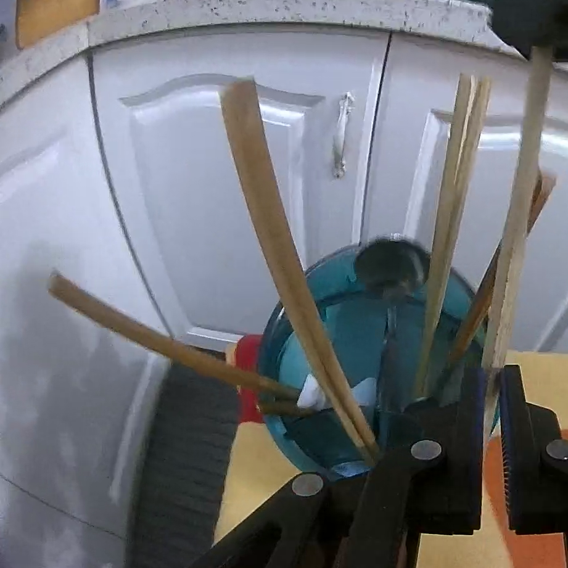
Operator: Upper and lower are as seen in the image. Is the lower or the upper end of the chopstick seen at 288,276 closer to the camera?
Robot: Upper
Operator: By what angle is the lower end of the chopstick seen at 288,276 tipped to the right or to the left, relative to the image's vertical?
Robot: 20 degrees right
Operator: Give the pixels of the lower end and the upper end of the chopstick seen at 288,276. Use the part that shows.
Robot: 374,461 and 237,80
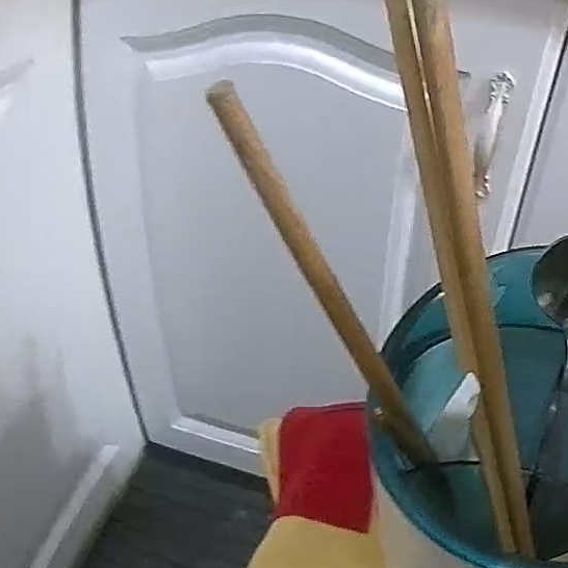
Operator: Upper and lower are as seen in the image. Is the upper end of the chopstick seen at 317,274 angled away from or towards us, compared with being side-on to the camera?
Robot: Towards
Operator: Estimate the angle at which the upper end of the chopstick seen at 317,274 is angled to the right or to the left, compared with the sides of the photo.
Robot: 29 degrees left
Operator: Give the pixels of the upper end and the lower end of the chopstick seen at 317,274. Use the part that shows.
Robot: 216,83 and 428,464
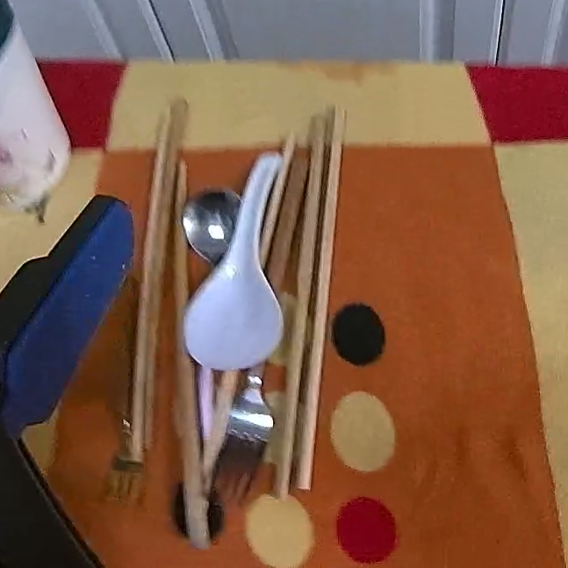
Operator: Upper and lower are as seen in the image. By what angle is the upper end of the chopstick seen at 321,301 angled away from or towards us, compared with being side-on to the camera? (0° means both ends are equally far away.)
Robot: 21 degrees away
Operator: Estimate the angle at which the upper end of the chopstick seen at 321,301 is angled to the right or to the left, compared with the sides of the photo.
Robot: 5 degrees right
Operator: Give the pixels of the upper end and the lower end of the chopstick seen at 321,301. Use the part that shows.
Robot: 340,107 and 303,490
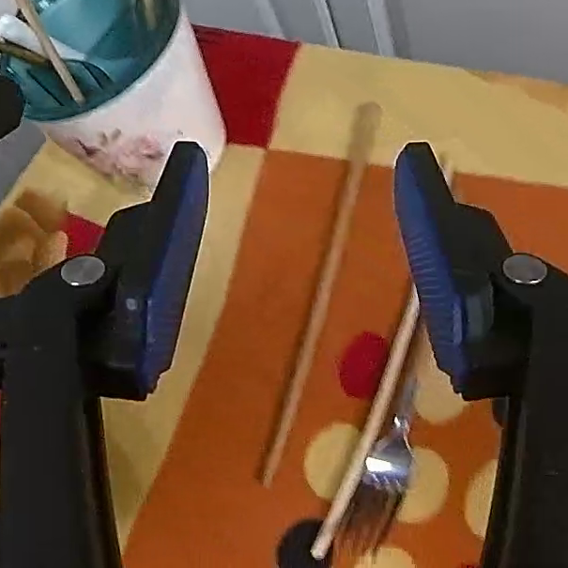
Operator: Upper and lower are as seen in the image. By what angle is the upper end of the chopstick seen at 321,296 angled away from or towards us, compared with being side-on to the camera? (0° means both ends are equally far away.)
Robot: 16 degrees away
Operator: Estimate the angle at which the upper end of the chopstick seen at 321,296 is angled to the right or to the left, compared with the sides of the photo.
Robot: 16 degrees right
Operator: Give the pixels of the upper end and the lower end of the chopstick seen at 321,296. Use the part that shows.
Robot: 372,102 and 264,485
